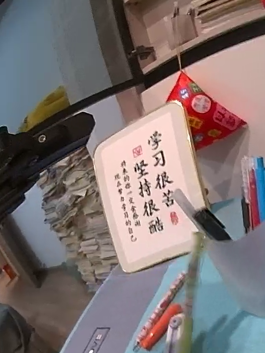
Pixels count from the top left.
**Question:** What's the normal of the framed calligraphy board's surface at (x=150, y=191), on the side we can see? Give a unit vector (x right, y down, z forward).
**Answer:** x=-0.58, y=-0.06, z=-0.81

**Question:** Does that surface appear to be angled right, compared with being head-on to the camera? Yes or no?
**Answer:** no

